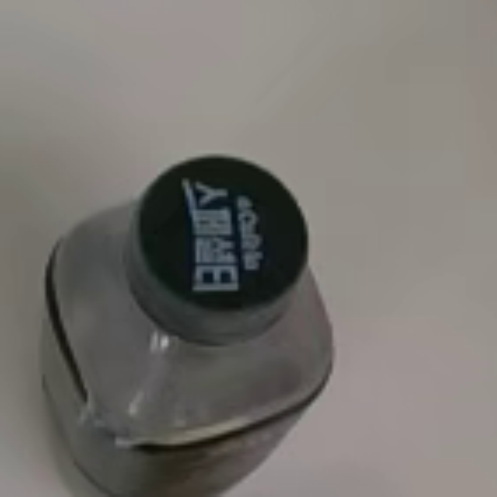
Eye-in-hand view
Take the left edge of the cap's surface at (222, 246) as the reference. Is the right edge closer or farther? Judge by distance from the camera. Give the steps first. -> Normal (right, down, forward): (0.16, -0.39, -0.91)
Result: Farther.
